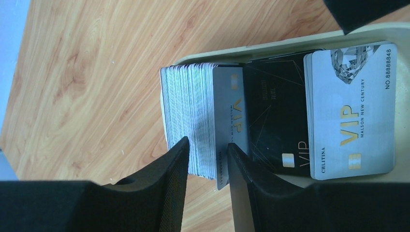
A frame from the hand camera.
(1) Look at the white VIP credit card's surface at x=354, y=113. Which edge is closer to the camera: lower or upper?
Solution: upper
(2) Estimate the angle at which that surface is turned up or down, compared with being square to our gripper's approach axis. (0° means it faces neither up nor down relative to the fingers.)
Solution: 40 degrees up
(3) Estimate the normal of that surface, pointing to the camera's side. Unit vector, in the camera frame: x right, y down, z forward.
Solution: x=-0.06, y=0.17, z=-0.98
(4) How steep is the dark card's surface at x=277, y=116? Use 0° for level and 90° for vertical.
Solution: 3 degrees
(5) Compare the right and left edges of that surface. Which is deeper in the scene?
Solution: left
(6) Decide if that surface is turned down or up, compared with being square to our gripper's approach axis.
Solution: up
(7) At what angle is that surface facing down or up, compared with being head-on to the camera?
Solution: 13 degrees down
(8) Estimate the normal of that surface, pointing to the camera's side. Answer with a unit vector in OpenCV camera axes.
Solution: x=-0.54, y=0.21, z=-0.81
